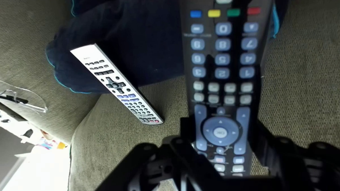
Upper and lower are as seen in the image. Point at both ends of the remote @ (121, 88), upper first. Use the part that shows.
(79, 43) and (158, 127)
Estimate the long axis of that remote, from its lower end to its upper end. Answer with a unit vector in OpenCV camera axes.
[-0.45, -0.63, -0.63]
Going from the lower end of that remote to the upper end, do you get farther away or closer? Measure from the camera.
closer
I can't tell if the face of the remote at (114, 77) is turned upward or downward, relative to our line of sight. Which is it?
down
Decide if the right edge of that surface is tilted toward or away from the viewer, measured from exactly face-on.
toward
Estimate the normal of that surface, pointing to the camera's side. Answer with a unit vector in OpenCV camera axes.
[-0.24, 0.77, -0.60]
